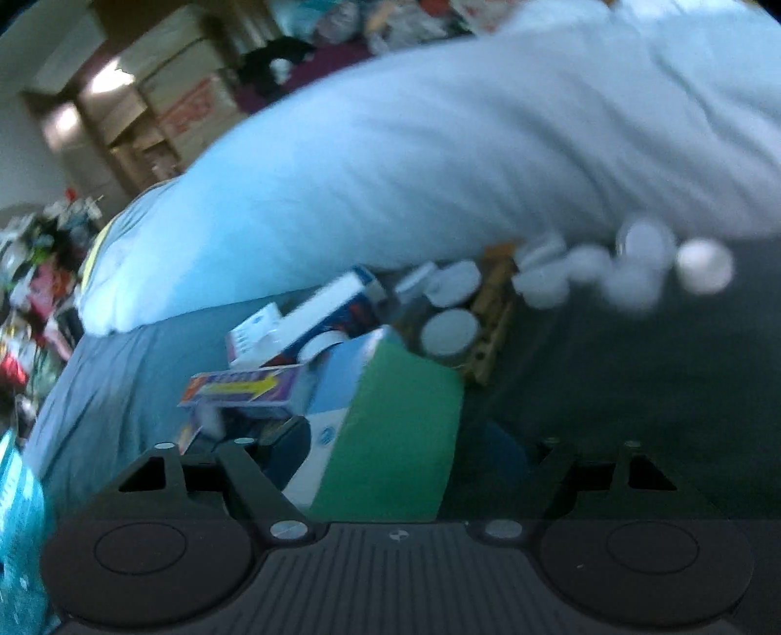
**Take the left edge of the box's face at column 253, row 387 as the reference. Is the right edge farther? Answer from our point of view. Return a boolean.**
False

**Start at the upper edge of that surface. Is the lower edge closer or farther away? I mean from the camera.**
Closer.

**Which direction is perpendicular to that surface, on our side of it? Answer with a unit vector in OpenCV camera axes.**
(-0.33, -0.73, -0.60)

